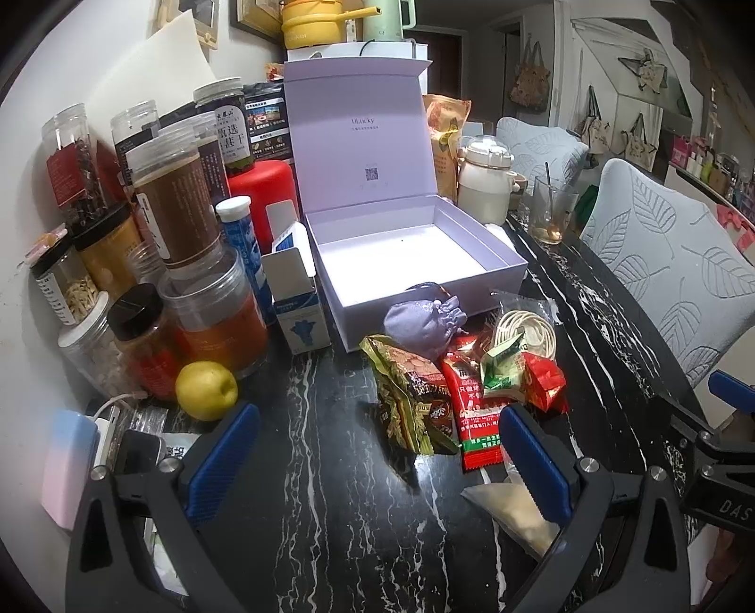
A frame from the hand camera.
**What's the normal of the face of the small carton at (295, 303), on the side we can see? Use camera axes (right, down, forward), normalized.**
x=0.32, y=0.63, z=-0.71

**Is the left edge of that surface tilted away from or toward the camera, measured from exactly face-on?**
Toward the camera.

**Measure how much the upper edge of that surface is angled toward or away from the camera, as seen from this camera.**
Toward the camera by 39 degrees.

